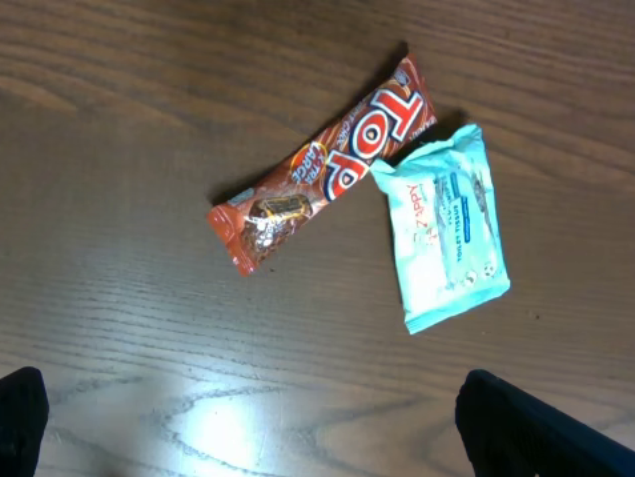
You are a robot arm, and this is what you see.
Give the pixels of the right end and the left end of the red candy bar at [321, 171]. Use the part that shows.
[432, 81] and [223, 251]
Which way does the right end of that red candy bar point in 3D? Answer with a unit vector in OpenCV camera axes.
x=0.77, y=-0.63, z=0.10
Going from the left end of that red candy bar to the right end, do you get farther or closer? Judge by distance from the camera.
farther
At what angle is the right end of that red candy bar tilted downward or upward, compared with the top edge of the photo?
39° up
